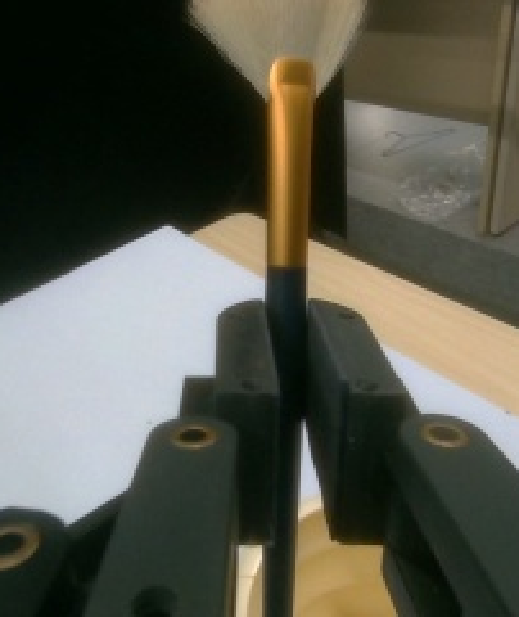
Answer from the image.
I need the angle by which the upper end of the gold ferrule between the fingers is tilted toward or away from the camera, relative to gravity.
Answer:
away from the camera by 26°
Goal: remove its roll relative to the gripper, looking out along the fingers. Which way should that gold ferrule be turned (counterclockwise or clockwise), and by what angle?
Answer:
turn it counterclockwise by 1°
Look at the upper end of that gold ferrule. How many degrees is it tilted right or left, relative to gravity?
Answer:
right by 9°
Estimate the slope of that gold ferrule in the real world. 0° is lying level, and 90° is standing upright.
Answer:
63°
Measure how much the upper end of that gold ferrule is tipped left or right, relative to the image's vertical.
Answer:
right by 2°
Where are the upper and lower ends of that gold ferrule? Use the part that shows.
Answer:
(295, 60) and (286, 266)
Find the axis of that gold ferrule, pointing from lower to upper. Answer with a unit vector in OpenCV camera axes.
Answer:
(0.04, -0.98, -0.20)
